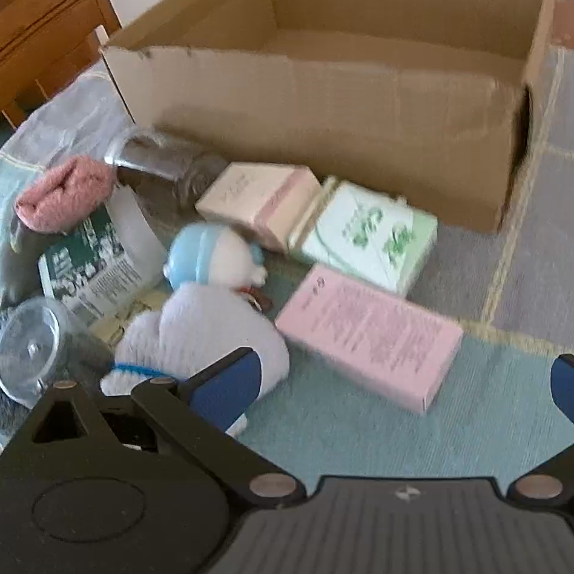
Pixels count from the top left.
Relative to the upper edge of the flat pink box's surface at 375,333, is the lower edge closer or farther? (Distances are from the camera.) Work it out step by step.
Normal (right, down, forward): [-0.28, -0.51, -0.82]
Result: closer
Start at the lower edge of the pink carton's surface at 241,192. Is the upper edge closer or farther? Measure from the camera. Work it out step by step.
Normal (right, down, forward): [-0.54, -0.54, -0.64]
Result: farther
